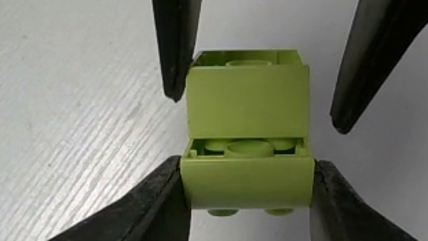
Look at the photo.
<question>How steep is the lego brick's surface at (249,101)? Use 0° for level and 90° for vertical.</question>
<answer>32°</answer>
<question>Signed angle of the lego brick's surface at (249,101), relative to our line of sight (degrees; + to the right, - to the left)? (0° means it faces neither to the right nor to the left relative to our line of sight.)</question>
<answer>0</answer>
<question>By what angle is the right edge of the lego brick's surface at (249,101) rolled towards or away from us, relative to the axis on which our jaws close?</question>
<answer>away by 3°</answer>
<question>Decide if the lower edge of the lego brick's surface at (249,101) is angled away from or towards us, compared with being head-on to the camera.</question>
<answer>away</answer>
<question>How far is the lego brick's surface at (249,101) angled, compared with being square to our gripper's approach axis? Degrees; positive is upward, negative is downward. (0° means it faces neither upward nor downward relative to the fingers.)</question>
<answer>39</answer>
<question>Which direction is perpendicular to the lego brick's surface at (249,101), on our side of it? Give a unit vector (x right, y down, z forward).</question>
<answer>[-0.07, 0.22, -0.97]</answer>
